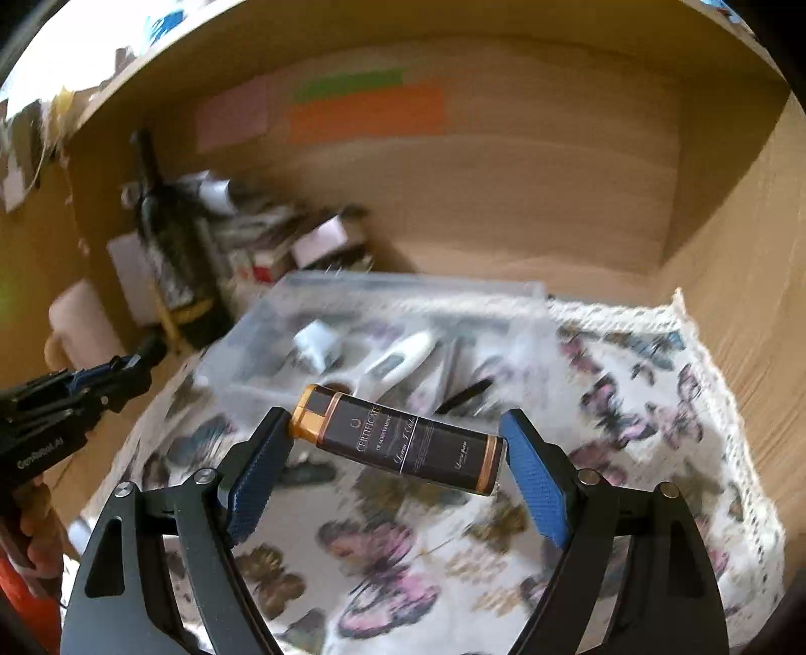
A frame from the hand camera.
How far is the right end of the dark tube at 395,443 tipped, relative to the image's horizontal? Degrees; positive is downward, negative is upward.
17

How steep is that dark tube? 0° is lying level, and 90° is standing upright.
12 degrees

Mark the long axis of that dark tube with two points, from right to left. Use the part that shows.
498,470 and 294,408

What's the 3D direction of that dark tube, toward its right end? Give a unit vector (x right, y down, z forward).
x=0.96, y=0.27, z=-0.10

